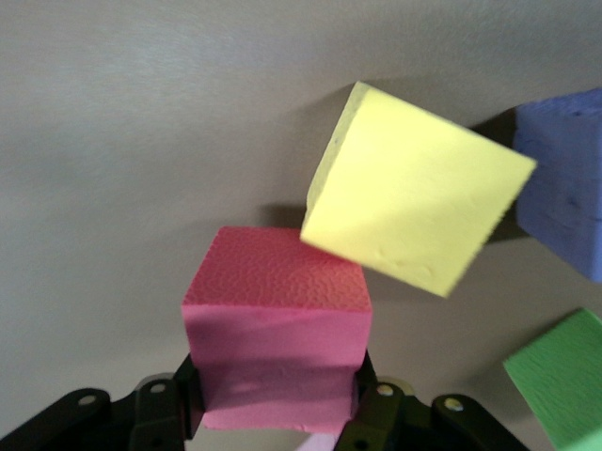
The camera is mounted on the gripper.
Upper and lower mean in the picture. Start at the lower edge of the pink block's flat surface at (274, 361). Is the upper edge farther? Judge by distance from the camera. No
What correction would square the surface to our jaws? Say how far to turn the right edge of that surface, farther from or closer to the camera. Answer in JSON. {"turn": "farther", "degrees": 1}
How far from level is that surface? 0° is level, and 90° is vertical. 3°
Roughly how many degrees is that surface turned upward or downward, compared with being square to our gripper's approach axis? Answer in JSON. {"direction": "down", "degrees": 21}
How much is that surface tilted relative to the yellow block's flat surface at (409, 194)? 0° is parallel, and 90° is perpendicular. 3°
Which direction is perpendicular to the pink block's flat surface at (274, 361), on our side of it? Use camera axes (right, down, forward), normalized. [-0.02, 0.43, -0.90]
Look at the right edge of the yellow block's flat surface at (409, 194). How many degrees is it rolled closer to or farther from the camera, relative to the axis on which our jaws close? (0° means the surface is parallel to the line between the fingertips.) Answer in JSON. {"direction": "closer", "degrees": 3}
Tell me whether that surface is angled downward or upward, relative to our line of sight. Down
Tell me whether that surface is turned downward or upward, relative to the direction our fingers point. Down
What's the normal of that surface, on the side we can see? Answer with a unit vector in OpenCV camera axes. [-0.06, 0.39, -0.92]
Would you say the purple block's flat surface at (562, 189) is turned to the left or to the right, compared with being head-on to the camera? Left
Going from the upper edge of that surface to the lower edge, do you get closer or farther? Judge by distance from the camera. Farther
